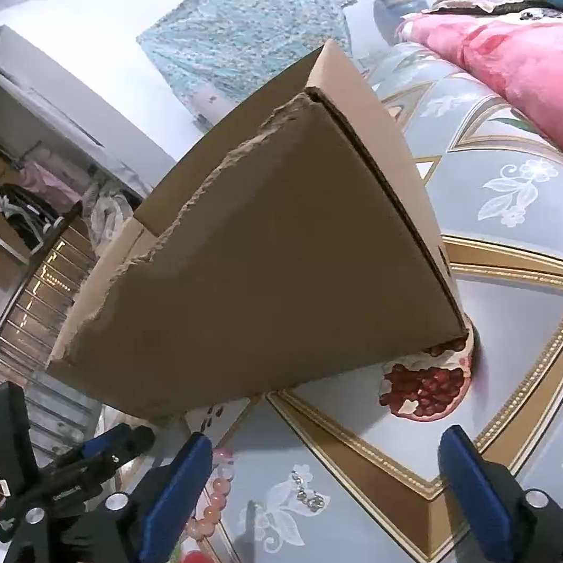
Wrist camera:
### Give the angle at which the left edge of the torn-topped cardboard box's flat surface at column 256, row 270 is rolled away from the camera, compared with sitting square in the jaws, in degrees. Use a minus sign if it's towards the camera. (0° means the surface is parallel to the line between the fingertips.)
2

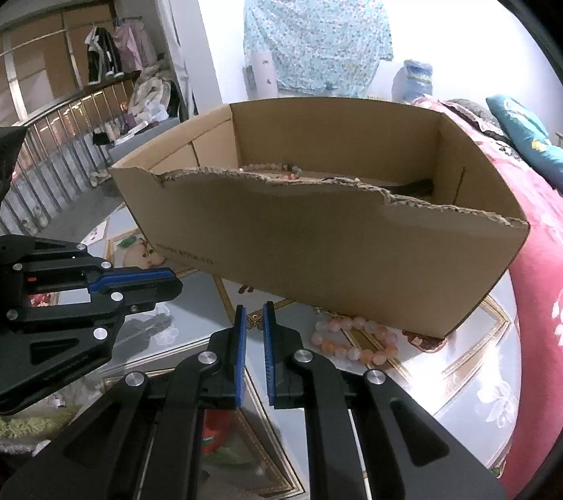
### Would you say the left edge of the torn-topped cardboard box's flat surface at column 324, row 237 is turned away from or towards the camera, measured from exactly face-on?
Away from the camera.

